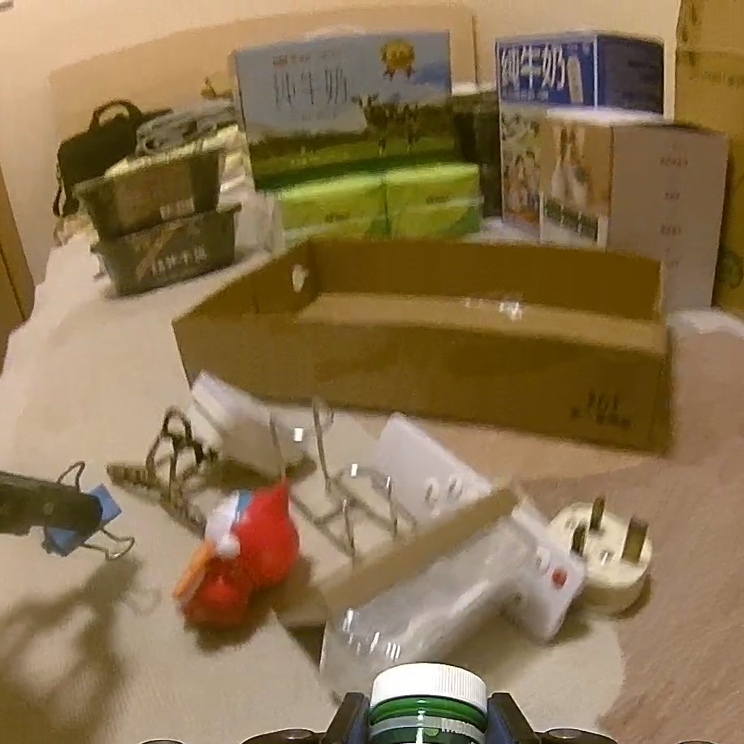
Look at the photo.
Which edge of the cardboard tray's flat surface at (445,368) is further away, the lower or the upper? Lower
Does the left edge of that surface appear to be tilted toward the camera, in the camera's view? No
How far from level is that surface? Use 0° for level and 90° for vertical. 90 degrees
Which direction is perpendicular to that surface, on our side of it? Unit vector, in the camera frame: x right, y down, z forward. (-0.39, 0.46, -0.80)
